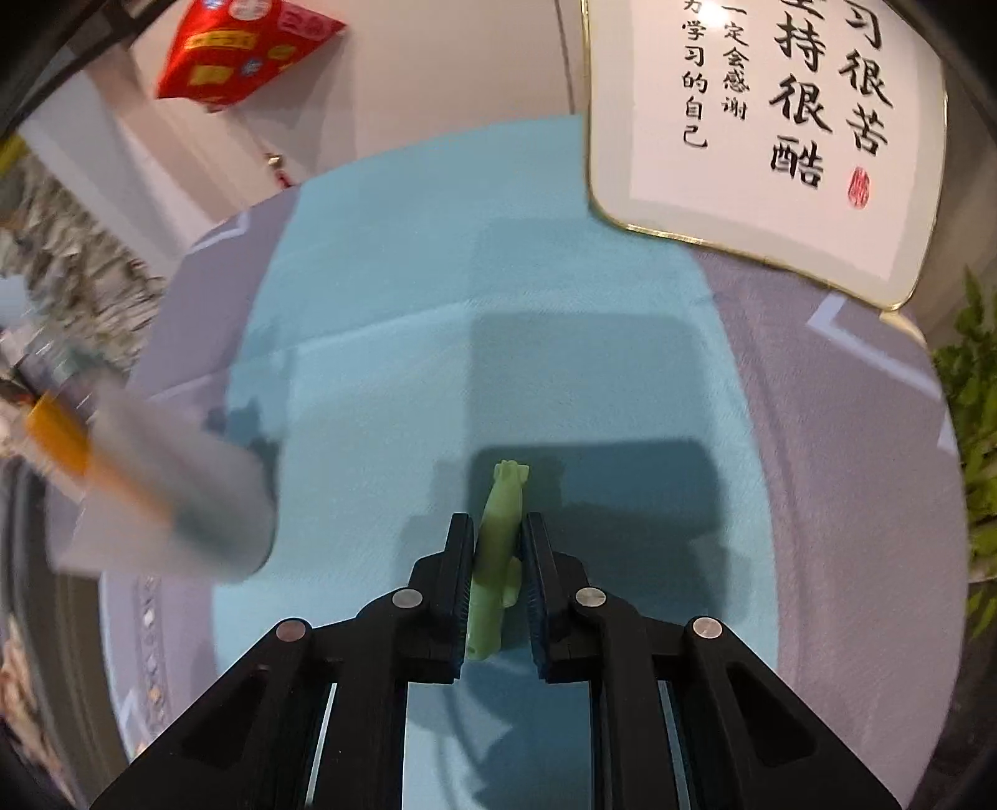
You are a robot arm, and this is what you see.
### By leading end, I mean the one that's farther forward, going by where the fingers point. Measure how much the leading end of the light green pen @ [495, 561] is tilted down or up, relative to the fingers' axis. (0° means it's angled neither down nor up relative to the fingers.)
56° up

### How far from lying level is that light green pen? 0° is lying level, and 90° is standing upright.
1°

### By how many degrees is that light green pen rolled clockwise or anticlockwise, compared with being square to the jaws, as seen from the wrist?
9° clockwise

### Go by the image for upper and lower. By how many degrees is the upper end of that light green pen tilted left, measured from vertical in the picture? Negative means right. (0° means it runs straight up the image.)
-8

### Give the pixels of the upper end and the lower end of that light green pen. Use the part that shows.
[508, 460] and [481, 661]

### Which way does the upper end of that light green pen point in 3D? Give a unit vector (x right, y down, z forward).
(0.13, -0.92, 0.38)

